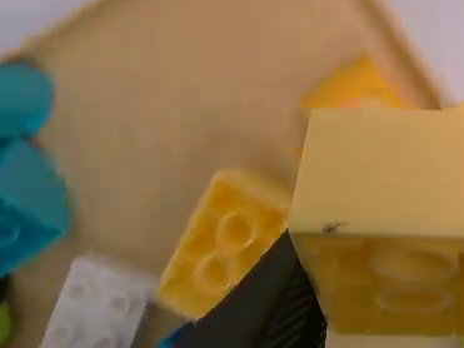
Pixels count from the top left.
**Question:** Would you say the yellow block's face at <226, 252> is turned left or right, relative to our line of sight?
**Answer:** Left

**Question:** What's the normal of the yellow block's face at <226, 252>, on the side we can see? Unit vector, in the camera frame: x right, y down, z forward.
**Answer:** (-0.34, 0.06, -0.94)

